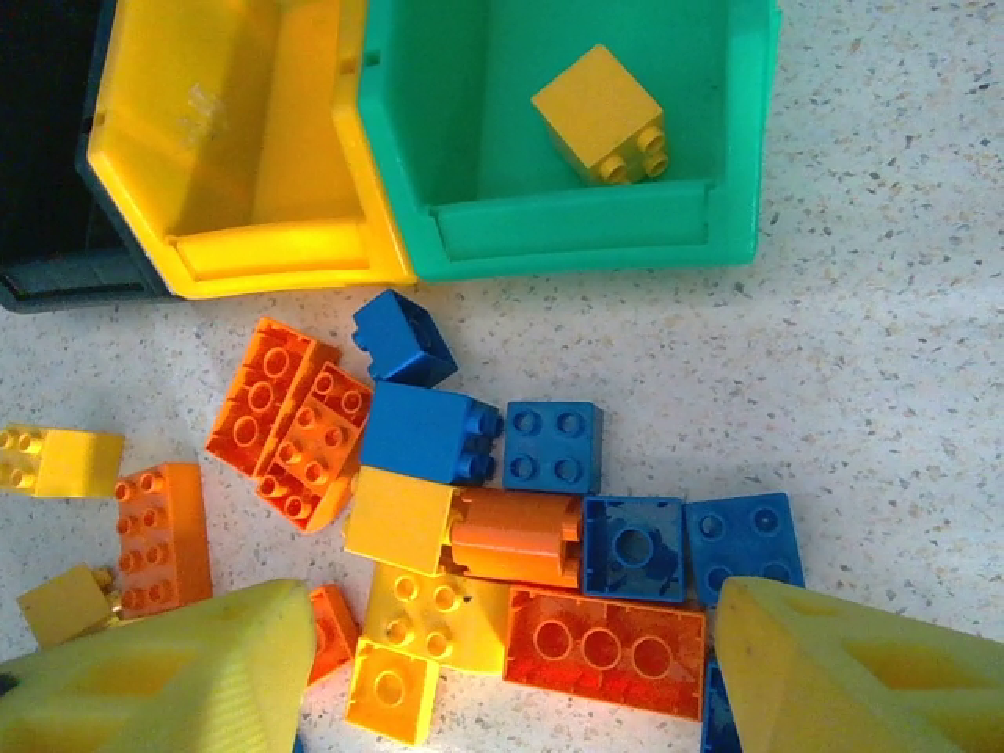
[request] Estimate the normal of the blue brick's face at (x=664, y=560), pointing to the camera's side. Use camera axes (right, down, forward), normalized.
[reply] [-0.44, -0.24, -0.86]
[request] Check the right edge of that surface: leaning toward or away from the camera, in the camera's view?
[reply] Toward the camera.
